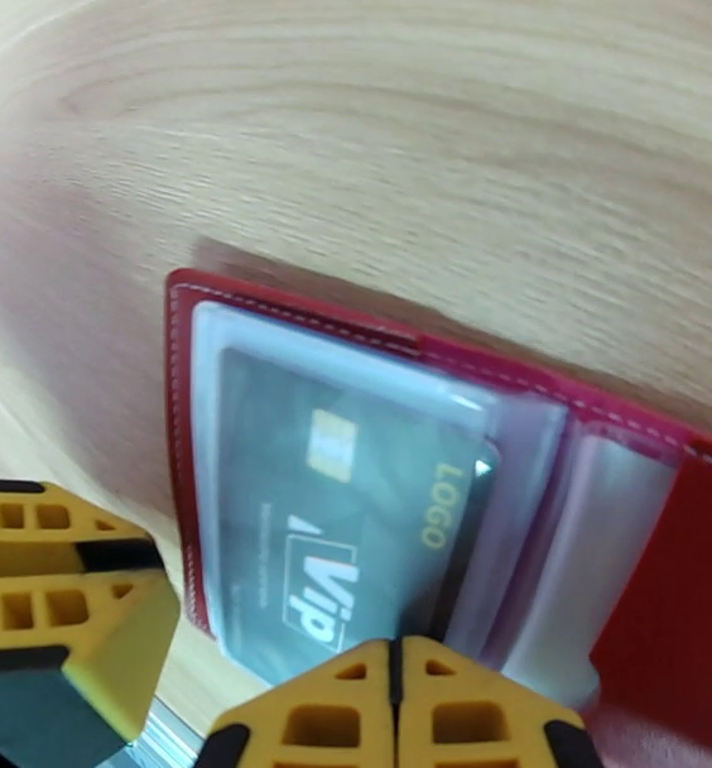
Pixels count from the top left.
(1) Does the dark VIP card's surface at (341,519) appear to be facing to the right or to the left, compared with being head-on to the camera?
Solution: to the left
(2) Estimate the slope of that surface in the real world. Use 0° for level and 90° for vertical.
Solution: 1 deg
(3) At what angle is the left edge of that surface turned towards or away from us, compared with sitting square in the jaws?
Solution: away from us by 29 deg
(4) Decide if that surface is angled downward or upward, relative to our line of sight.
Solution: downward
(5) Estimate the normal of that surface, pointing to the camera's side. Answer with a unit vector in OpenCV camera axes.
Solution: (-0.54, 0.22, -0.81)
